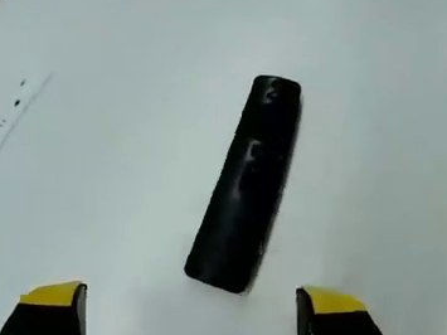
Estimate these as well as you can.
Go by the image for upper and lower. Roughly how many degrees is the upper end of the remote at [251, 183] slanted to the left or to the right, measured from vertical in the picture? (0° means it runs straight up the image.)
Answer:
17° to the right.
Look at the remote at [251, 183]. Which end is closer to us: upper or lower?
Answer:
The lower end.
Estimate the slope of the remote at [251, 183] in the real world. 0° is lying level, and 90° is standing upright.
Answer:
1°.
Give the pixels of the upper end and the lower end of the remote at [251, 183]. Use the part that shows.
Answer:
[280, 77] and [215, 287]
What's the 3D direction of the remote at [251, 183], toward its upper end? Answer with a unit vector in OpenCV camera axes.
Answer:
(0.31, -0.89, 0.34)
